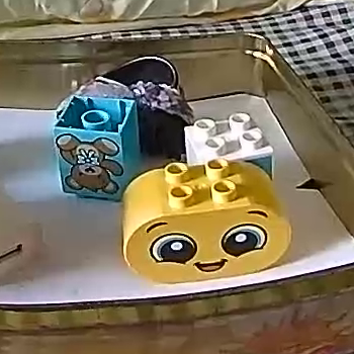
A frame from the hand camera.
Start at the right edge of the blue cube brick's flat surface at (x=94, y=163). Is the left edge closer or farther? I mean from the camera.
Farther
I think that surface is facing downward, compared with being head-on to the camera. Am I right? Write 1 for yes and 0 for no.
1
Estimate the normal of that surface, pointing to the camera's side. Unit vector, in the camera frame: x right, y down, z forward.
x=-0.13, y=0.58, z=-0.81
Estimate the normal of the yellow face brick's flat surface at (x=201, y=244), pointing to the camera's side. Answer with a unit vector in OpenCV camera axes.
x=0.09, y=0.57, z=-0.82
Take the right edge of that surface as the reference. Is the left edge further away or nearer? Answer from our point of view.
Nearer
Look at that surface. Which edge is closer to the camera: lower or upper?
Upper
